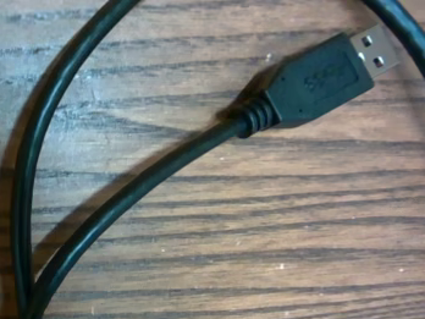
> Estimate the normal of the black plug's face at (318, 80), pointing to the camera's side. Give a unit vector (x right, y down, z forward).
x=0.55, y=-0.09, z=-0.83
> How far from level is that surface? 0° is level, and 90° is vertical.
3 deg
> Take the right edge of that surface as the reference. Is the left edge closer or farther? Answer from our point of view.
Closer
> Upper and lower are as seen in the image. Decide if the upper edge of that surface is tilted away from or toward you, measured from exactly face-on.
Away
